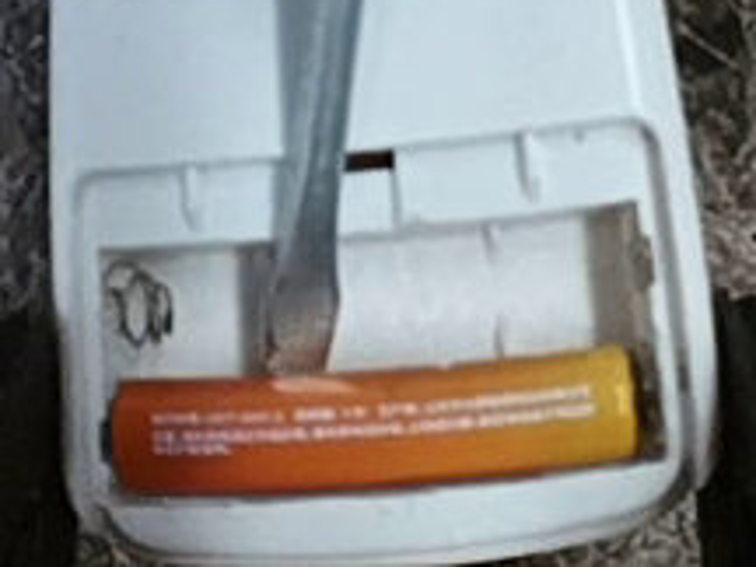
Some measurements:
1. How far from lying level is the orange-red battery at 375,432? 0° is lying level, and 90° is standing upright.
9°
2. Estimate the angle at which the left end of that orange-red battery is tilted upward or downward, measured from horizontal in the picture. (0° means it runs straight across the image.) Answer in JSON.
{"direction": "down", "degrees": 4}
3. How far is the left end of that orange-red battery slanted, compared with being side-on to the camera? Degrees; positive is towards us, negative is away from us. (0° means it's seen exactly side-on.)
-5
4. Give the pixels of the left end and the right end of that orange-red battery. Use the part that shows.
110,441 and 638,403
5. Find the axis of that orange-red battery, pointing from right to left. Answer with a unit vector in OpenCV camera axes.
x=-0.99, y=0.08, z=0.07
